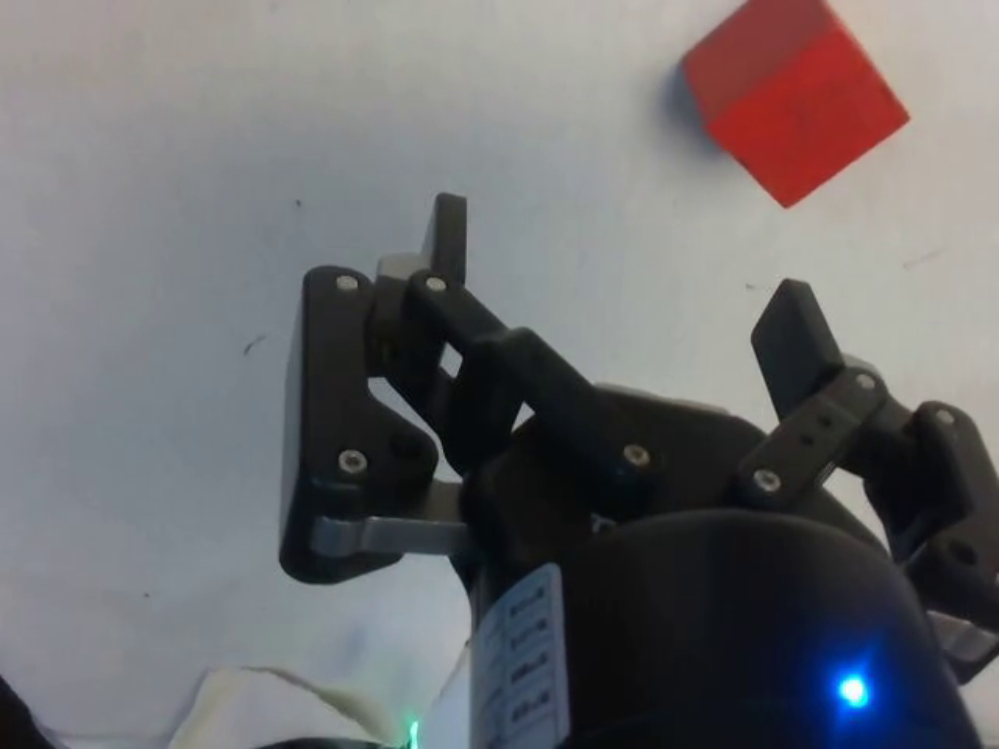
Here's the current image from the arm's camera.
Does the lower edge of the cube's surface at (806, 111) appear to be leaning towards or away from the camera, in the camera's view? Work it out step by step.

Normal (right, down, forward): (0.05, 0.68, -0.73)
Result: Away from the camera.

